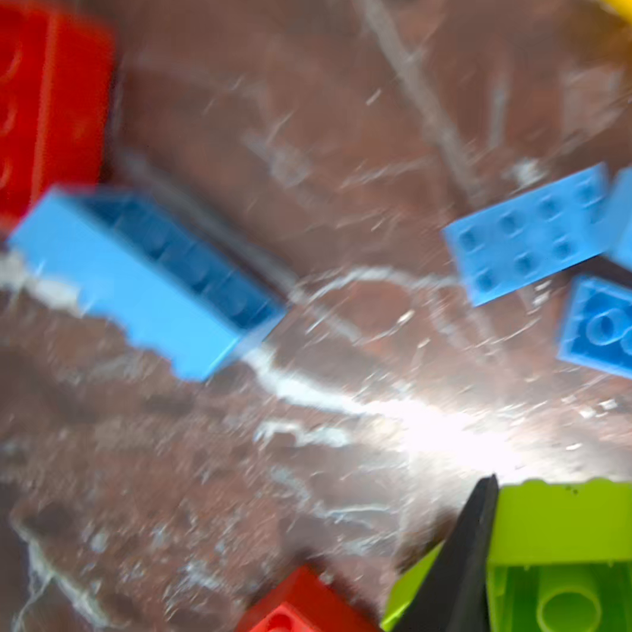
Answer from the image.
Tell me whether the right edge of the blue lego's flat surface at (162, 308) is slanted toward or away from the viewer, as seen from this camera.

Toward

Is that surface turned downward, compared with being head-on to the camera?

Yes

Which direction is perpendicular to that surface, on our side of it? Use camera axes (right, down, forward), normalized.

(-0.37, 0.25, -0.90)

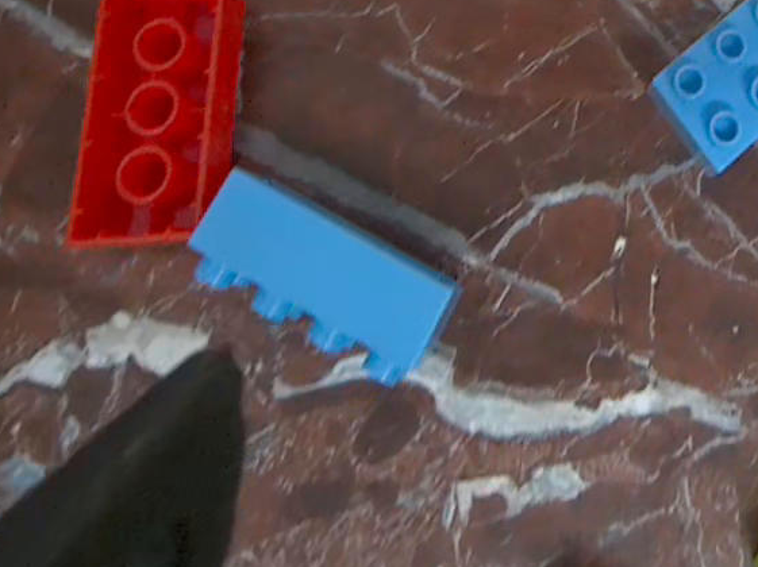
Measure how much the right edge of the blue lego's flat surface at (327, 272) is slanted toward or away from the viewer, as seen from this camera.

Toward by 12 degrees

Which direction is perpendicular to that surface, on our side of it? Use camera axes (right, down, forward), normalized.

(-0.16, 0.00, -0.99)

